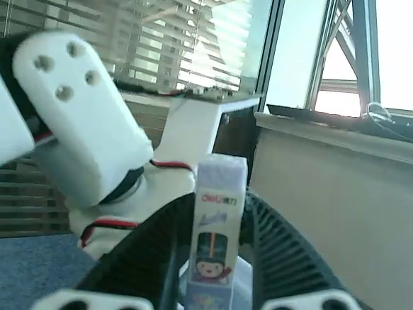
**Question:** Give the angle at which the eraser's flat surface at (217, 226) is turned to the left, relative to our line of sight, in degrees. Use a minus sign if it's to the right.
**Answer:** 3

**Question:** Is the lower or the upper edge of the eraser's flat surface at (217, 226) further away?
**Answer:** The lower edge.

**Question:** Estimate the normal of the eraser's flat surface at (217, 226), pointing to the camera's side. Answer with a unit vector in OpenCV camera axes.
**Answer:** x=-0.09, y=0.14, z=-0.99

